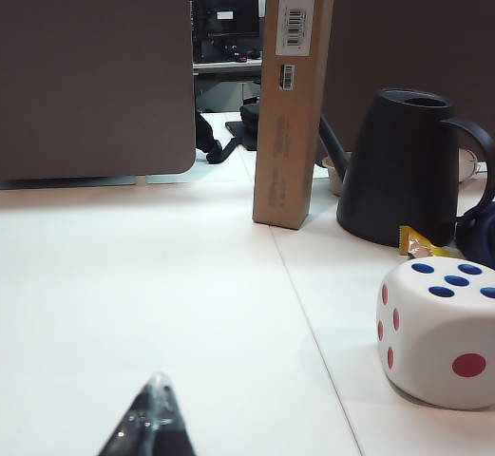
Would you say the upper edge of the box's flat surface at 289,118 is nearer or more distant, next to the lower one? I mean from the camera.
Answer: Nearer
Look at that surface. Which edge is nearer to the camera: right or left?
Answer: Right
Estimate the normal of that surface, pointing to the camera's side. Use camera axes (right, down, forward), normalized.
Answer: x=-0.35, y=0.38, z=-0.86
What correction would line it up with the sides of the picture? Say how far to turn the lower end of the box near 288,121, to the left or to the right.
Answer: Turn it 6 degrees right
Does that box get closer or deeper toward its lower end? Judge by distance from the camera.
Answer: Deeper
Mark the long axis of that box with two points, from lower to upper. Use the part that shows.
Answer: 278,226 and 301,0
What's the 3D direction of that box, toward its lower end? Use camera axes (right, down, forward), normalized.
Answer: x=-0.06, y=0.90, z=0.43
